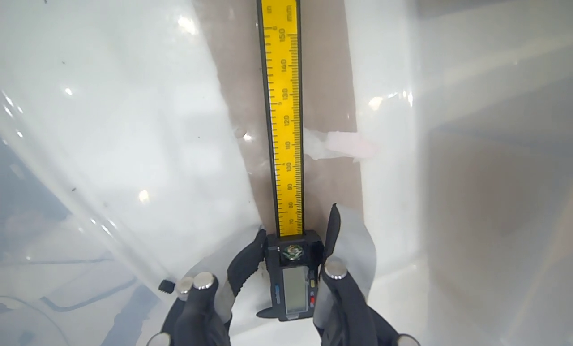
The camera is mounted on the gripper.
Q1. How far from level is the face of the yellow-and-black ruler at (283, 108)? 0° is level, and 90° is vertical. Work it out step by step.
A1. Normal (right, down, forward): x=0.14, y=0.27, z=-0.95
Up: x=0.18, y=0.27, z=-0.95
Result: 2 deg

